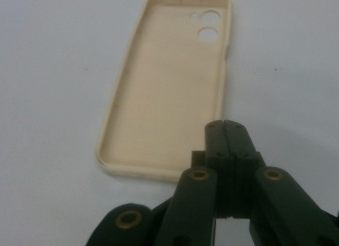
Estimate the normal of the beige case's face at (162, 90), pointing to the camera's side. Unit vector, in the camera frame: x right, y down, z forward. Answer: [-0.25, -0.41, -0.88]
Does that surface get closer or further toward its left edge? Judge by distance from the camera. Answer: Further
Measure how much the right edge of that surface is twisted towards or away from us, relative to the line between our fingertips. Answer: Towards by 7 deg
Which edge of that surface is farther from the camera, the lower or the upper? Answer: Upper
